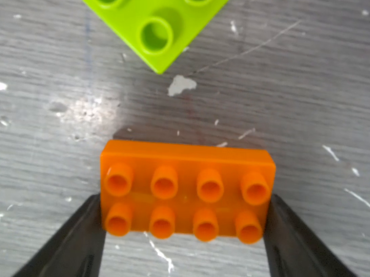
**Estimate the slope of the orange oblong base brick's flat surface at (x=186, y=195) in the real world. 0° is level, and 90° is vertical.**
3°

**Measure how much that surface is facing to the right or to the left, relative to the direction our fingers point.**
0°

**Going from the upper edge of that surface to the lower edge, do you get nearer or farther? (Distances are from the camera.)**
Farther

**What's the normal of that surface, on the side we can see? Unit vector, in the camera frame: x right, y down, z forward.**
x=-0.02, y=0.46, z=-0.89

